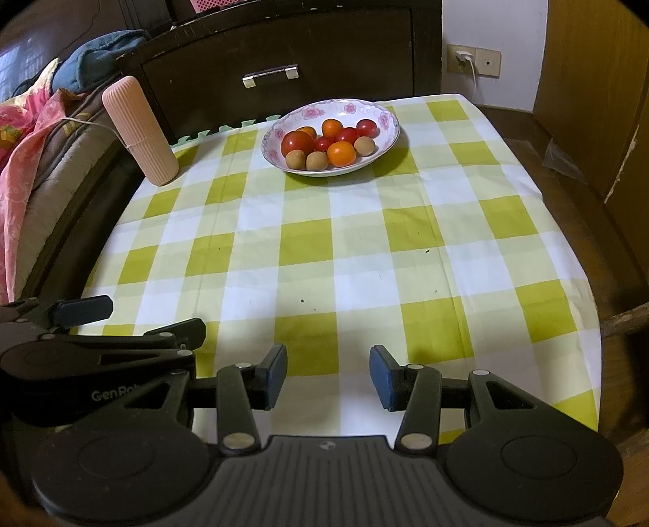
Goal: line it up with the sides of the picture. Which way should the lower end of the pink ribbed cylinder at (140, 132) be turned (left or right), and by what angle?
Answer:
turn it left by 28 degrees
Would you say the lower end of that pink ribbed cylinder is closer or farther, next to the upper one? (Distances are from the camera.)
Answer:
farther
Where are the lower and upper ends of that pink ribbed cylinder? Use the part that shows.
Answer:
(168, 182) and (114, 82)
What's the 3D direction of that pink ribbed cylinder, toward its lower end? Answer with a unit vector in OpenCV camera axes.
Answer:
(0.11, 0.56, 0.82)
